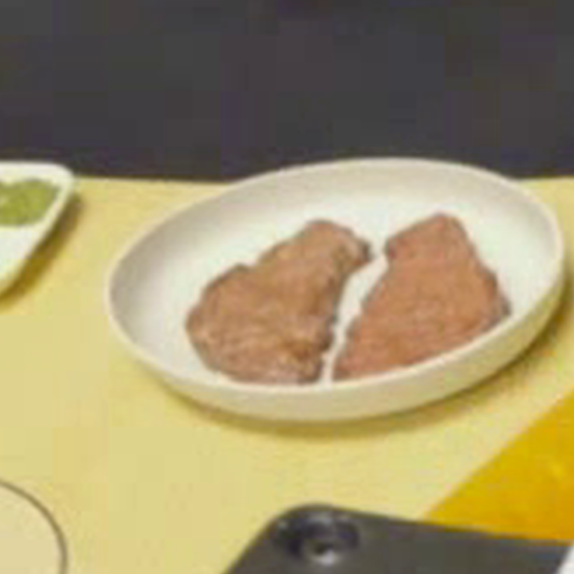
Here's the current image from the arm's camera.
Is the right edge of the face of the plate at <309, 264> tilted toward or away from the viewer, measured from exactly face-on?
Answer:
Toward the viewer.
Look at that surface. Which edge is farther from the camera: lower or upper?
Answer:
The upper edge.
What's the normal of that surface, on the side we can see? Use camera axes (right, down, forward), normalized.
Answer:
x=-0.28, y=-0.80, z=-0.52
